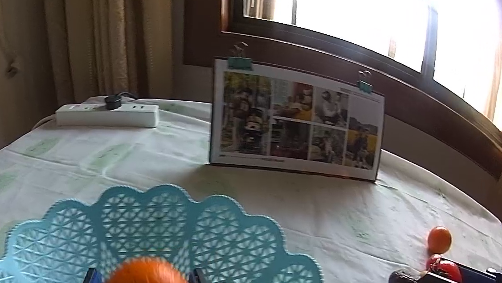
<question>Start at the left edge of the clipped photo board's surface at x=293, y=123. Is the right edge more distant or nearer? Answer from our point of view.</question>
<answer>more distant</answer>
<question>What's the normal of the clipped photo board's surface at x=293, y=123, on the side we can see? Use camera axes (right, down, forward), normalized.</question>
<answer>x=0.27, y=0.11, z=-0.96</answer>
